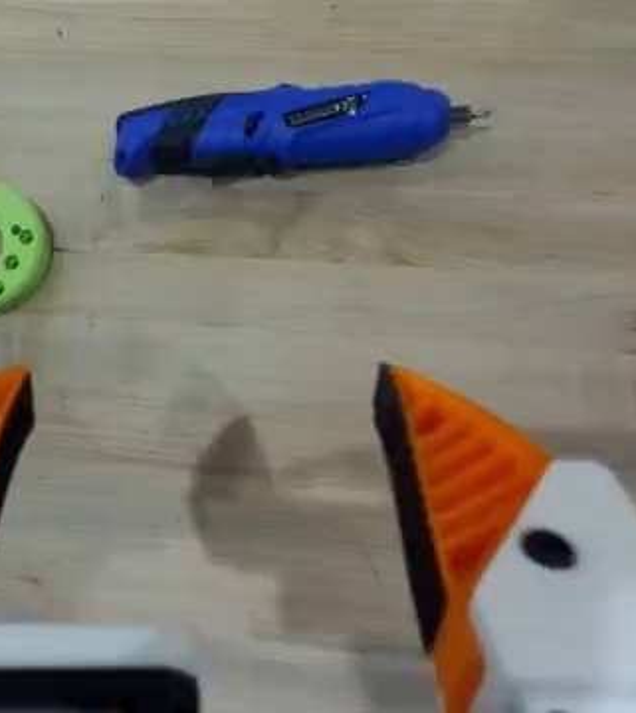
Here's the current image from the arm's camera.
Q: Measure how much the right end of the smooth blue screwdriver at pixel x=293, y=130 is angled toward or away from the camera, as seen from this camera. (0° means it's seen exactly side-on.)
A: 1° toward.
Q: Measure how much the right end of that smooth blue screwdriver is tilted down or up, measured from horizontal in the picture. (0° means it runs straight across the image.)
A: 5° up.
